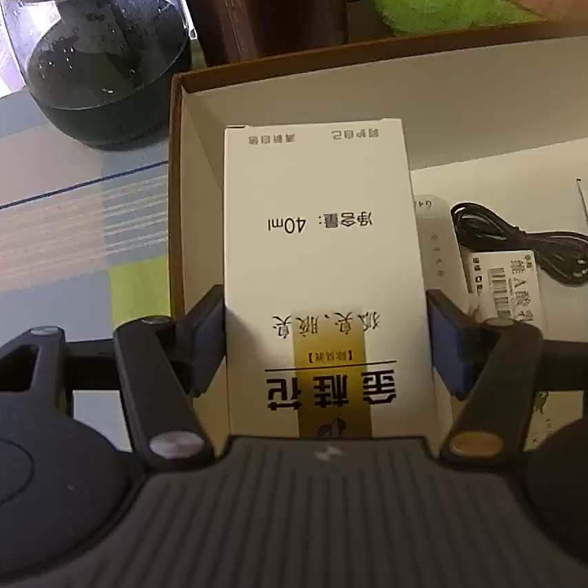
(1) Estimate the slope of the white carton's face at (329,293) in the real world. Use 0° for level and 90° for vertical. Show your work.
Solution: Normal (right, down, forward): (-0.04, -0.18, -0.98)
Up: (-0.09, -0.37, -0.93)
Result: 12°.
